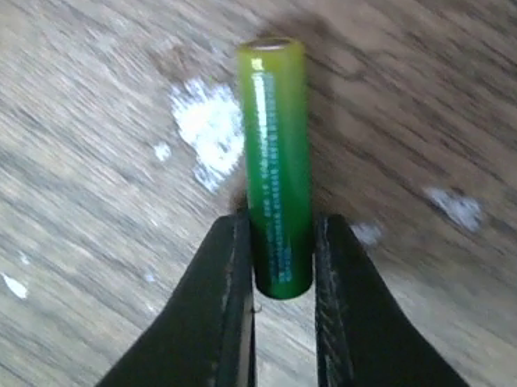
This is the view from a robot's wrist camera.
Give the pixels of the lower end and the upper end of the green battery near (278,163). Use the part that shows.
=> (286,298) and (270,38)
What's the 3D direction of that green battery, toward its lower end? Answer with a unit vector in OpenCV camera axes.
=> [0.07, 0.88, 0.47]
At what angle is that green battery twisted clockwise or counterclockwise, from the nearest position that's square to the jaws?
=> CCW by 3 degrees
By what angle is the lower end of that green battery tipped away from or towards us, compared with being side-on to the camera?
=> away by 27 degrees
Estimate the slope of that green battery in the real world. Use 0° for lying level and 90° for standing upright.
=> 1 degree
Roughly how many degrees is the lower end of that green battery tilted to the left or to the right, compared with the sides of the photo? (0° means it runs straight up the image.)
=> right by 3 degrees
